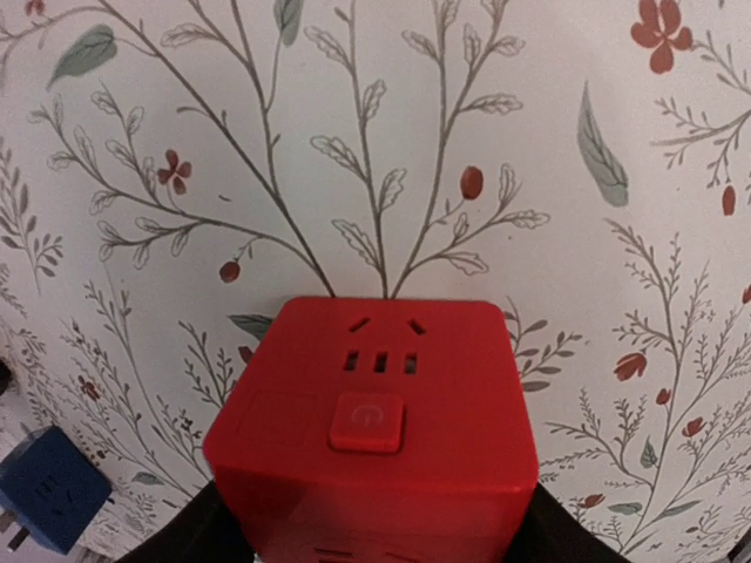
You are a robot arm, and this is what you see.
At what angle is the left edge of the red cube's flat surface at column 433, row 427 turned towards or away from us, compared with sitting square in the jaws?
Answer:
2° away from us
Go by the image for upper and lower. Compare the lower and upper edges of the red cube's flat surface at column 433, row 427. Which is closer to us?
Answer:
the lower edge
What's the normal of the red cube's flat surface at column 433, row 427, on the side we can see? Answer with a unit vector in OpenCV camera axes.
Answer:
[-0.02, -0.87, -0.50]
